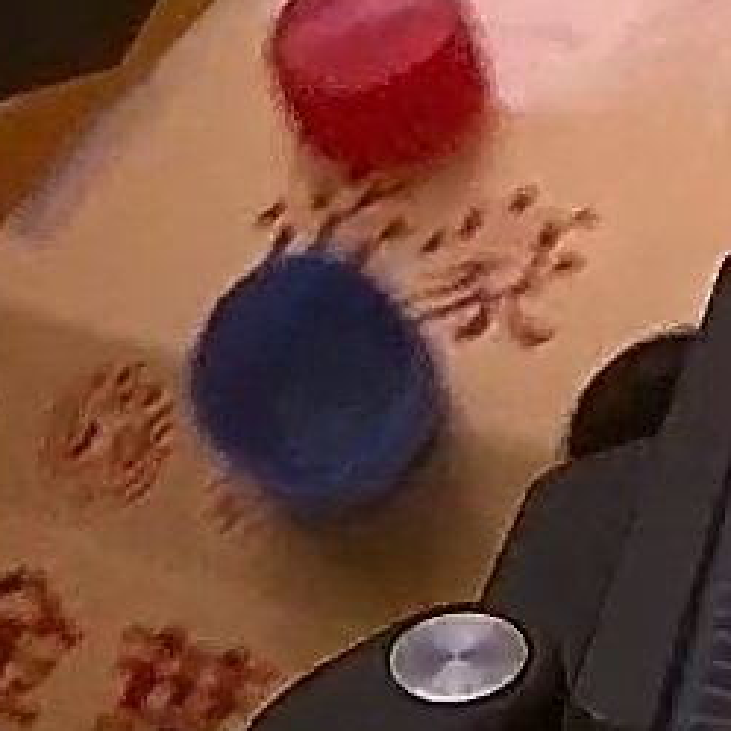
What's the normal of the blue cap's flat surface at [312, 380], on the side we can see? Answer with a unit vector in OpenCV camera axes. [-0.39, -0.26, -0.88]
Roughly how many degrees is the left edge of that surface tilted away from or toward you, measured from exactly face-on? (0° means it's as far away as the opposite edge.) Away from me by 26 degrees
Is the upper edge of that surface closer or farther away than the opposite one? Farther away
